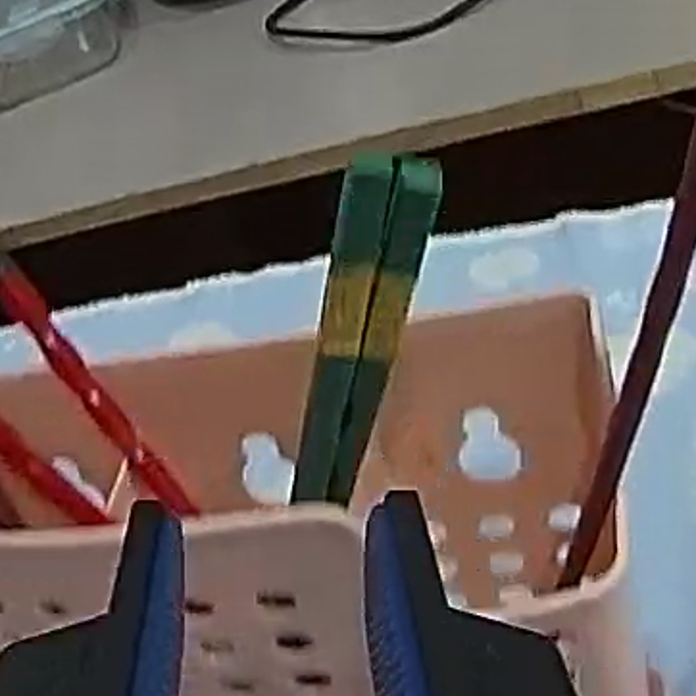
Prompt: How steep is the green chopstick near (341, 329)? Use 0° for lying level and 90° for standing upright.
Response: 66 deg

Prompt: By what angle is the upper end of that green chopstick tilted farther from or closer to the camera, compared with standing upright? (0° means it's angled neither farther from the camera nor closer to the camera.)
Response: closer by 7 deg

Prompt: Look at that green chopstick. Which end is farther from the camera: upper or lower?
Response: lower

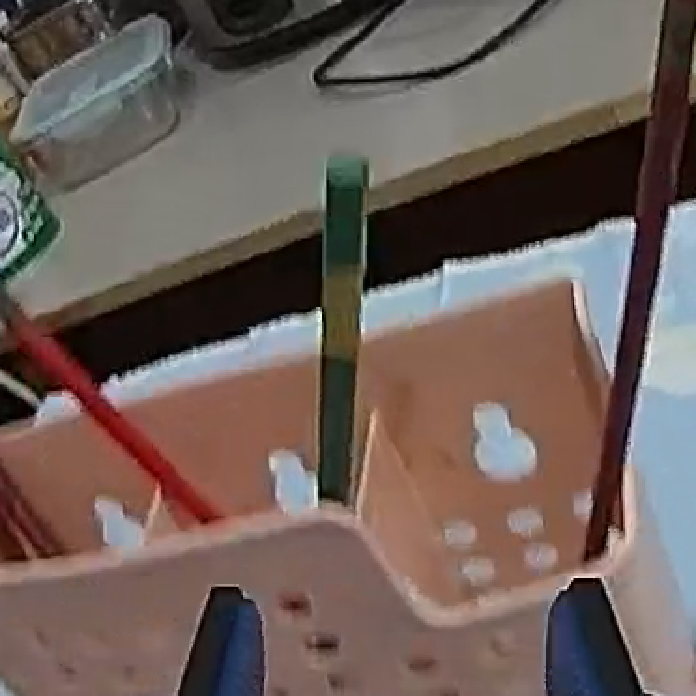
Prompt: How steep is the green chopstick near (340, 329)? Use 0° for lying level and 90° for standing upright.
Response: 61 deg

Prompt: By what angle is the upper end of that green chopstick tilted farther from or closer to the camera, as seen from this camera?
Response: closer by 42 deg

